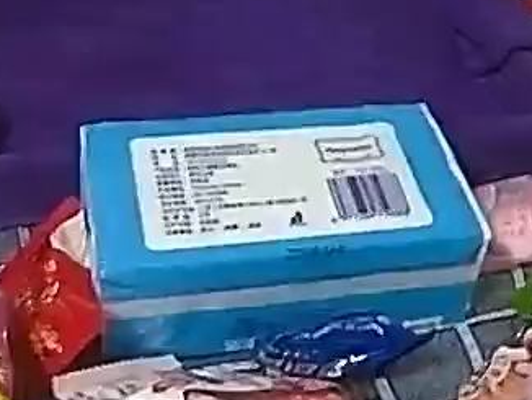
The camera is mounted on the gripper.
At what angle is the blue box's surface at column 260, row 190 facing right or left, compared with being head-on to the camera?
7° right.
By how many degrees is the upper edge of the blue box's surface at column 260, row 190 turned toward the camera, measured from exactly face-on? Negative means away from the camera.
-46
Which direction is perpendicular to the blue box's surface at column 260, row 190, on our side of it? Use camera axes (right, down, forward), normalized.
x=0.09, y=-0.71, z=-0.70
